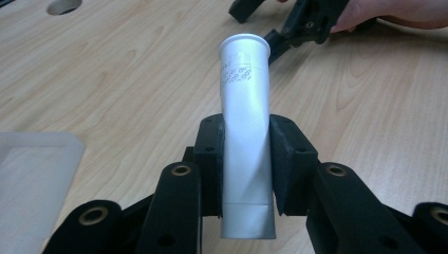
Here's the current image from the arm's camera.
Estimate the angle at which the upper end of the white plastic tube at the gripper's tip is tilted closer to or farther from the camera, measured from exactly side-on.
20° farther.
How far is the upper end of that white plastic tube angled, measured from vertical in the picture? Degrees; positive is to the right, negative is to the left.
-1
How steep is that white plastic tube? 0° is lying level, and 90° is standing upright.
14°.
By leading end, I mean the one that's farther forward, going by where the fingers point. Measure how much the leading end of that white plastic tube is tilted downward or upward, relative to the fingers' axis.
54° up.
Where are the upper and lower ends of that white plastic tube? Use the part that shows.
column 245, row 33 and column 248, row 238
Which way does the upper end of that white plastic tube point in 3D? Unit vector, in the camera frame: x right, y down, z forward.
(0.02, -0.95, 0.32)
